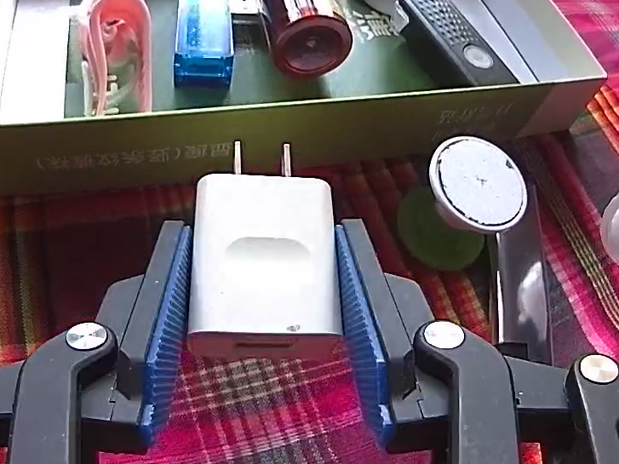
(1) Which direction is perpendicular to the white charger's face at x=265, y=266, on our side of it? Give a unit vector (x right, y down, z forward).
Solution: [0.15, -0.46, -0.88]
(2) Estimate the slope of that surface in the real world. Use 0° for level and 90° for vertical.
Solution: 3 degrees
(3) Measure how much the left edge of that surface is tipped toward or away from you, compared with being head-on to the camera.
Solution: Toward me by 5 degrees
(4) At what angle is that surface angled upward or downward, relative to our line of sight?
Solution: Upward by 23 degrees
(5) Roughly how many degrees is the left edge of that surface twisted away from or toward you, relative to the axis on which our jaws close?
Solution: Toward me by 3 degrees
